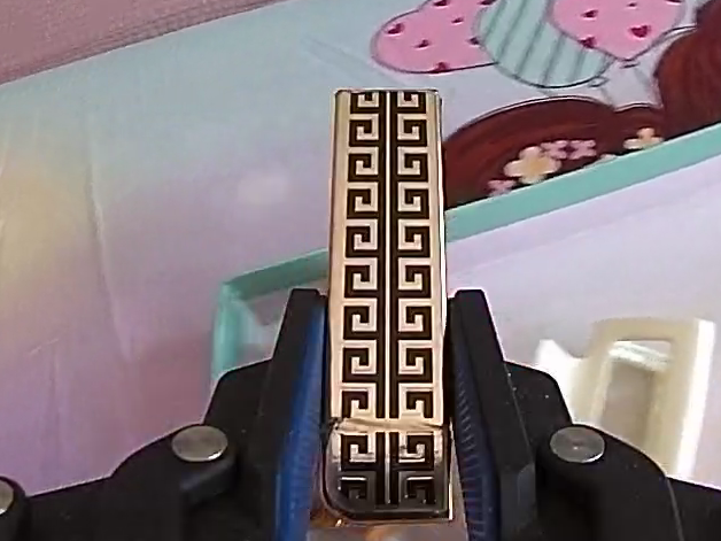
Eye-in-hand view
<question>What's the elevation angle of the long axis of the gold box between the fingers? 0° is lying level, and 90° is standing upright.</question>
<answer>14°</answer>
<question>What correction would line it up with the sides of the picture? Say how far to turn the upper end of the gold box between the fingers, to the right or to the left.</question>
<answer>0°</answer>
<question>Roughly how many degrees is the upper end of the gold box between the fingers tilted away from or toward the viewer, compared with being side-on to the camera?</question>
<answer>away from the viewer by 17°</answer>
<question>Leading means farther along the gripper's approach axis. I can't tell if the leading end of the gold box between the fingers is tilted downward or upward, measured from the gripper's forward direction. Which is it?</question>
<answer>upward</answer>
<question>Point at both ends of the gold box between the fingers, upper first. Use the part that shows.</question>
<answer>(387,88) and (387,526)</answer>
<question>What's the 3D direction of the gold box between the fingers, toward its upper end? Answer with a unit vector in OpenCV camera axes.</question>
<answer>[0.01, -0.95, 0.31]</answer>
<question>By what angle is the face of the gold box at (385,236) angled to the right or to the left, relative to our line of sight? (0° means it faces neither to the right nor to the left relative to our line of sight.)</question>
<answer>to the left by 1°</answer>
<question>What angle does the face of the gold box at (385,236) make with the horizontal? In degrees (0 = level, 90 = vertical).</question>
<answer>16°</answer>
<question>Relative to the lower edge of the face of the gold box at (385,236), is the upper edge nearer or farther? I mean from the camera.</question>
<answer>farther</answer>
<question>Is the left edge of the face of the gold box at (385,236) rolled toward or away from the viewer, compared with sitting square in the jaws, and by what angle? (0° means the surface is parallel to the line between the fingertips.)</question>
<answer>away from the viewer by 2°</answer>
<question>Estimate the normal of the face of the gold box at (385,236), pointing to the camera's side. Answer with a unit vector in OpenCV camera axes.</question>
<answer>[-0.05, -0.35, -0.94]</answer>
